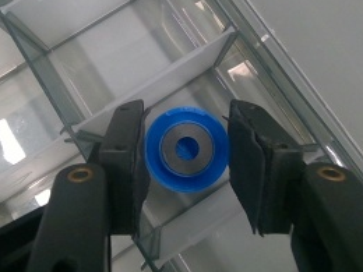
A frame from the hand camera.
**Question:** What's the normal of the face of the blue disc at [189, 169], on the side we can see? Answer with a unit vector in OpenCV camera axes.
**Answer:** x=0.07, y=0.16, z=-0.98

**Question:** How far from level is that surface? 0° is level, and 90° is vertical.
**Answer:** 13°

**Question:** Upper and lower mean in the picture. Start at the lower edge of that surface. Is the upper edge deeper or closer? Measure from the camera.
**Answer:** closer

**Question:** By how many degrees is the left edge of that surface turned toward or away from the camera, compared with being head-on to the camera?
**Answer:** toward by 6°

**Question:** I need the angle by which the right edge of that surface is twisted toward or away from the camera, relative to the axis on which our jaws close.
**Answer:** 0°

